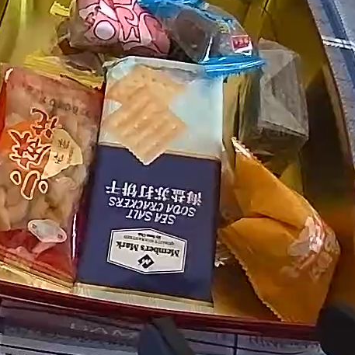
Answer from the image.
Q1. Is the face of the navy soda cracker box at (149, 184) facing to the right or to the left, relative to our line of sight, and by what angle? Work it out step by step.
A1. Normal (right, down, forward): [0.13, -0.40, -0.91]
Result: right by 5°

